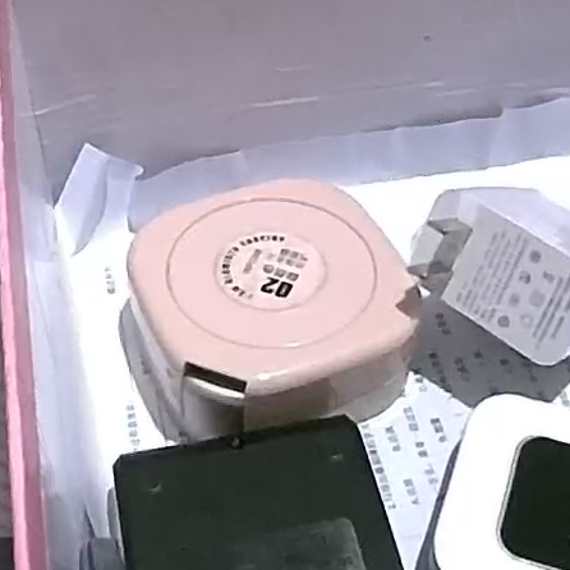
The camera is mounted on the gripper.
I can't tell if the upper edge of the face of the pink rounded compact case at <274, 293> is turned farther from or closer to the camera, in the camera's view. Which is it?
farther

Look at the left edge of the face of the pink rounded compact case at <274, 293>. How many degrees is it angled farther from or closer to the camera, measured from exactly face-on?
2° closer

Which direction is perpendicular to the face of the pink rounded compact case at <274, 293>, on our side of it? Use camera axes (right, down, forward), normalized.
x=0.04, y=-0.69, z=-0.72

